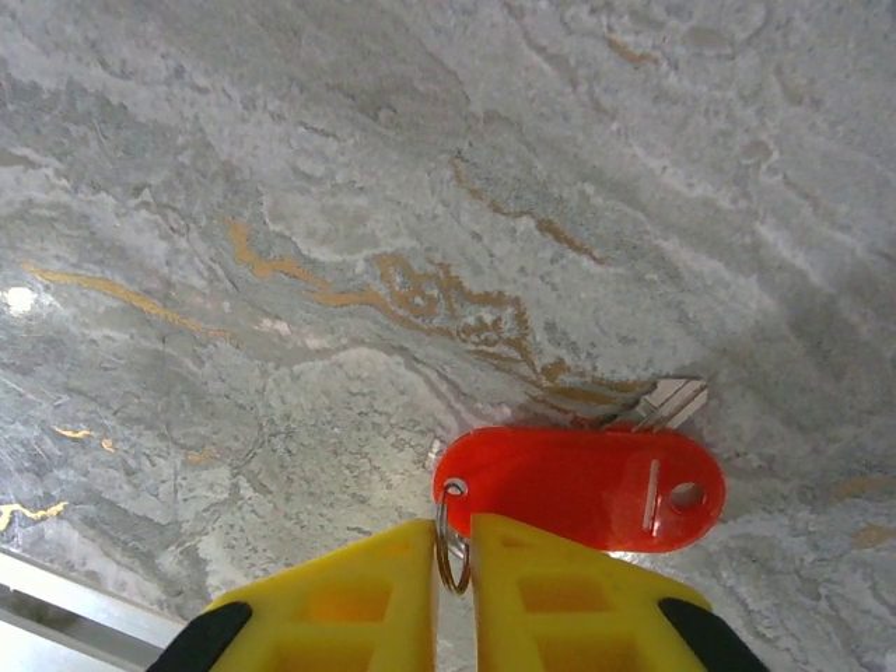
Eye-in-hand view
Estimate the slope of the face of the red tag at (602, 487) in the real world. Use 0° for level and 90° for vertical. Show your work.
Normal (right, down, forward): [-0.08, 0.19, -0.98]
Up: [-0.13, 0.25, -0.96]
Result: 4 degrees.
